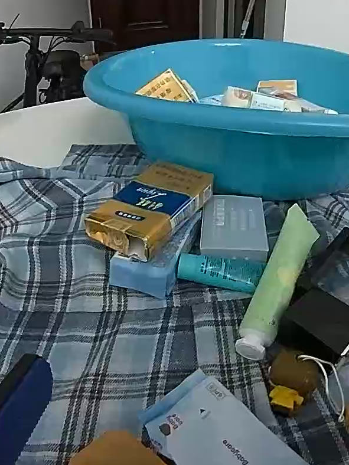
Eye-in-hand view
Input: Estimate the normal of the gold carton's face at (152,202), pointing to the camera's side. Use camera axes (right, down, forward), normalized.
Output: [-0.13, -0.77, -0.62]
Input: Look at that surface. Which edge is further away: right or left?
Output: Left.
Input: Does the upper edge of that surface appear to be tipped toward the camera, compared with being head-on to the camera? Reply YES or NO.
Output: NO
